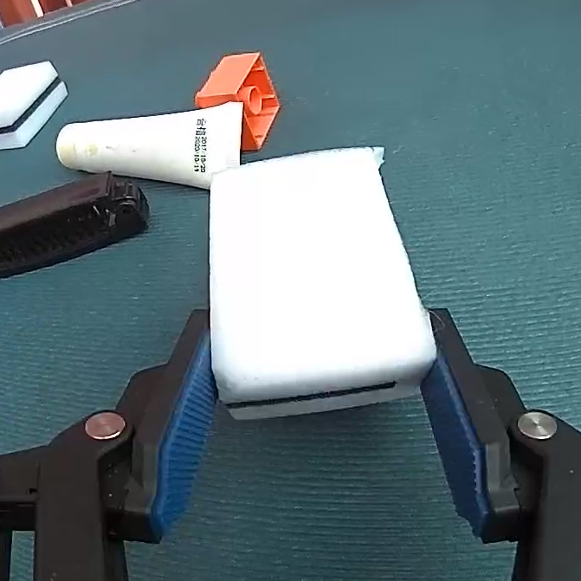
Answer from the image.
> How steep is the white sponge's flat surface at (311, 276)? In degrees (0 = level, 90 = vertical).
10 degrees
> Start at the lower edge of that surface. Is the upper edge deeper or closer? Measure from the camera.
deeper
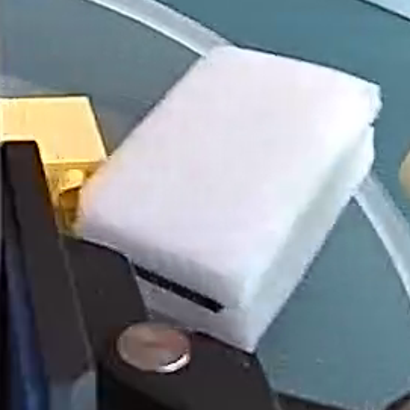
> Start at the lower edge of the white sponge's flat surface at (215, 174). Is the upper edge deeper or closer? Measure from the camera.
deeper
